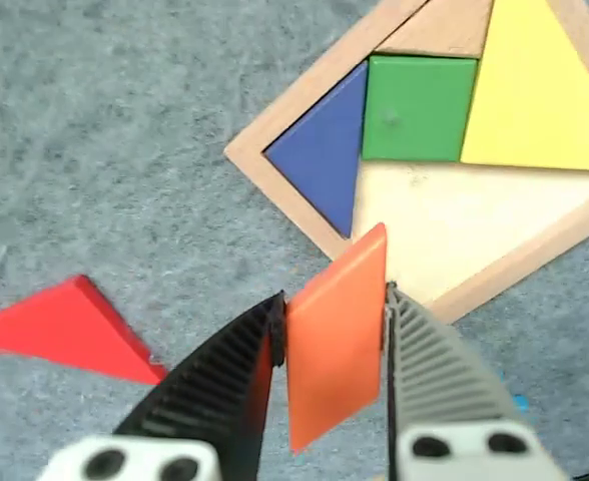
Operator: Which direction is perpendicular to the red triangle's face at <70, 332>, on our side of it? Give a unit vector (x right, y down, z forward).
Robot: [-0.07, 0.48, -0.87]
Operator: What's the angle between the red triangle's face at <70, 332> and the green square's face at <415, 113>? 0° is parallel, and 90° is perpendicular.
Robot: 1°
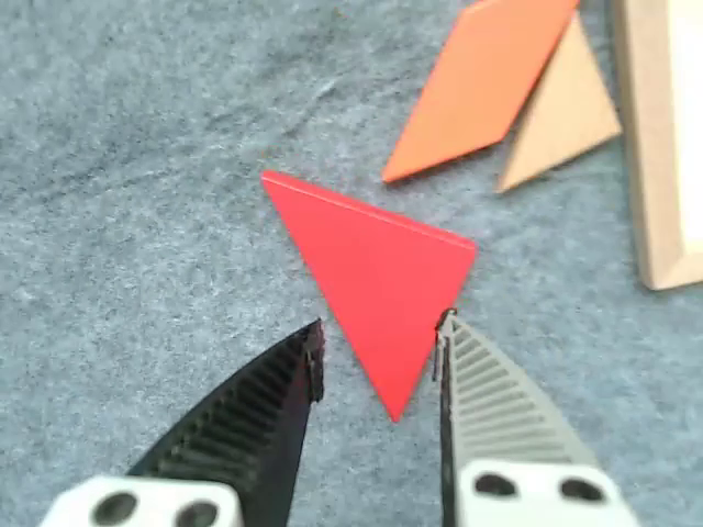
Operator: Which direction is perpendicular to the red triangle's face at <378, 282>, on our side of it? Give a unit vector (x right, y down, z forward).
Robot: [-0.12, 0.38, -0.92]
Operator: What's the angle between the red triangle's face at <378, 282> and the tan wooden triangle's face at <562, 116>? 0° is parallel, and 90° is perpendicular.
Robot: 2°
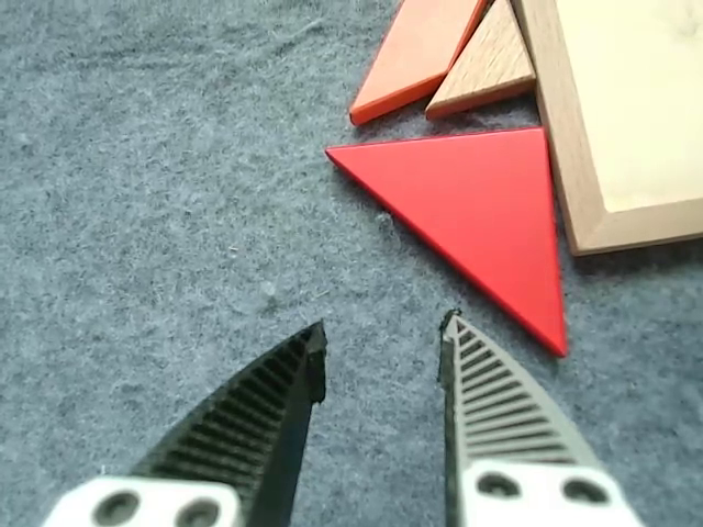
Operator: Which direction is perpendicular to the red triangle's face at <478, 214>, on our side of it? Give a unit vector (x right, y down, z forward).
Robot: [-0.21, -0.19, -0.96]
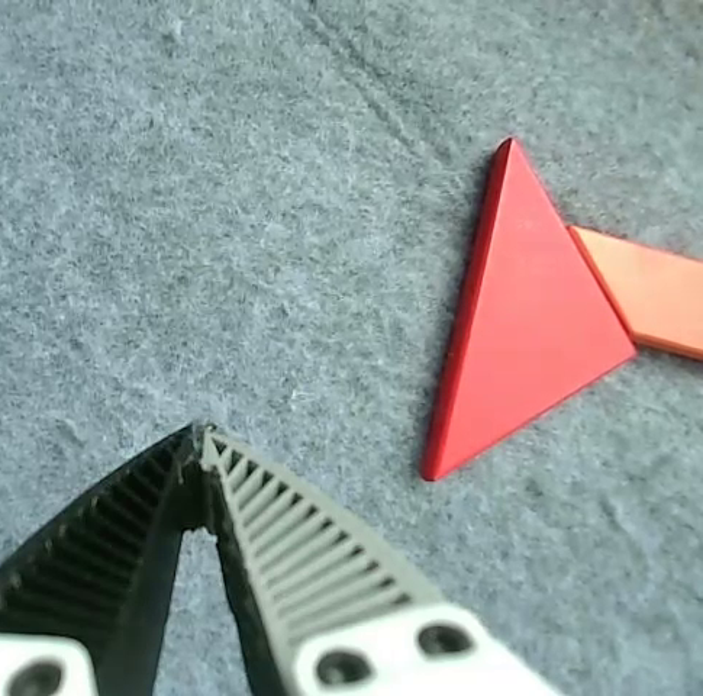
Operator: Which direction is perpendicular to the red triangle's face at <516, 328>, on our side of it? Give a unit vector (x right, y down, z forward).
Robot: [0.28, -0.12, -0.95]
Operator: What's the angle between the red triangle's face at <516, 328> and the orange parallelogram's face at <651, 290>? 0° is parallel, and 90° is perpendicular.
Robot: 1°
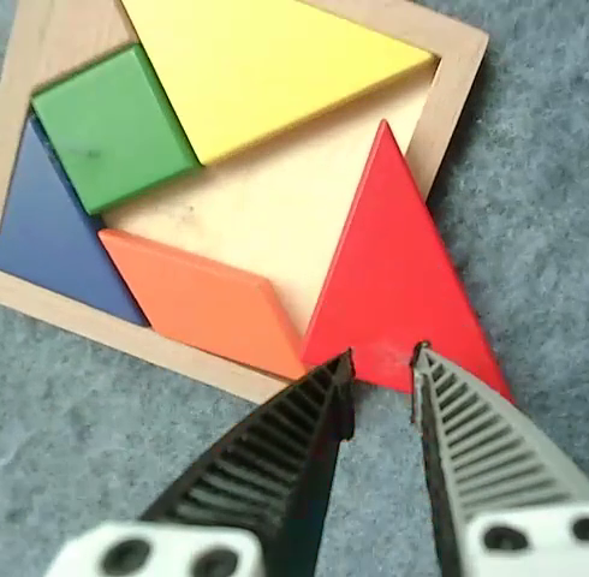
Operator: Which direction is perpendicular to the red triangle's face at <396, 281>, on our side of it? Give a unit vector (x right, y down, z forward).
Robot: [-0.20, 0.29, -0.94]
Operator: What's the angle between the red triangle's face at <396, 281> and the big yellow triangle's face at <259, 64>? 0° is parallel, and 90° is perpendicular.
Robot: 6°
